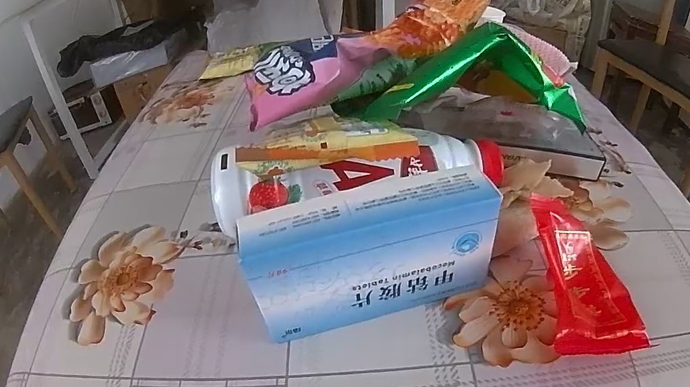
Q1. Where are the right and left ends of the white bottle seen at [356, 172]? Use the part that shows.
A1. [501, 146] and [213, 208]

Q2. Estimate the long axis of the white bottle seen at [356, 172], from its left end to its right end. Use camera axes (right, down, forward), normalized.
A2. (0.97, -0.22, 0.14)

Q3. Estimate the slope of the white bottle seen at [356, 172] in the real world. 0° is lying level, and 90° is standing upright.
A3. 0 degrees

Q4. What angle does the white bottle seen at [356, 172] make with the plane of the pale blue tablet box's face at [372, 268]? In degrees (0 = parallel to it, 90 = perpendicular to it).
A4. 0 degrees

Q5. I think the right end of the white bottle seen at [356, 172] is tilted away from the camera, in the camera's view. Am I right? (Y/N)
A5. Y

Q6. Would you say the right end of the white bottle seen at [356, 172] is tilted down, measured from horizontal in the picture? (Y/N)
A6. N

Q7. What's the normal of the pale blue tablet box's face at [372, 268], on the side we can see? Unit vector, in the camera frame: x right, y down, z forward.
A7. (0.24, 0.55, -0.80)

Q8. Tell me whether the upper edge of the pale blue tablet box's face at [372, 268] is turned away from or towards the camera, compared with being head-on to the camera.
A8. Towards the camera

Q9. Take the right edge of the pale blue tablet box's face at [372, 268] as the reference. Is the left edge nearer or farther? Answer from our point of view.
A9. Nearer

